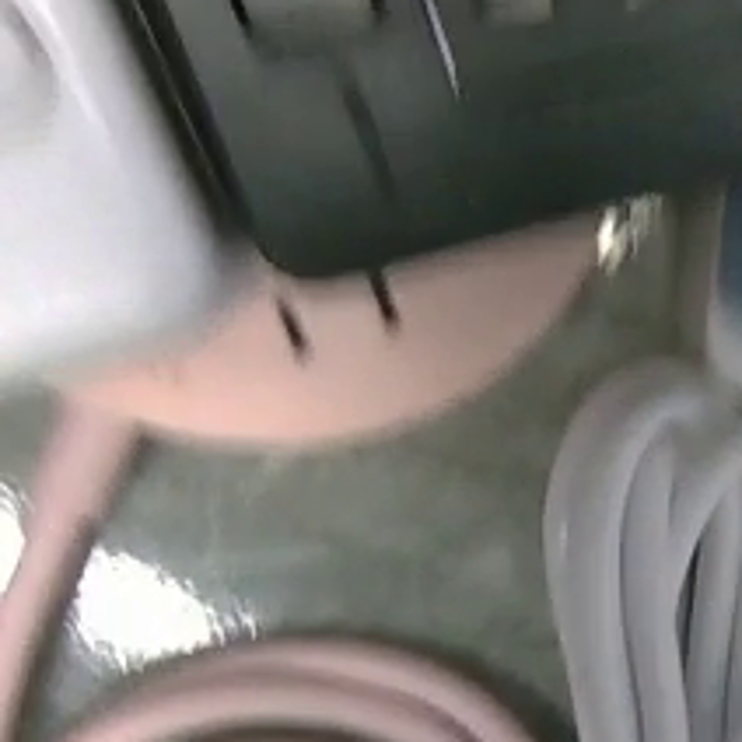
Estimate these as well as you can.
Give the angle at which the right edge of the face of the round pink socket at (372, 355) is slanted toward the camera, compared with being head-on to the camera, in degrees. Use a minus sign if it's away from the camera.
5

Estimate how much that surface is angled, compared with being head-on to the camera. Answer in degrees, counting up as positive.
-6

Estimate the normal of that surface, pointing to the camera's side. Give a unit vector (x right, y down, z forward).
x=-0.10, y=0.11, z=-0.99

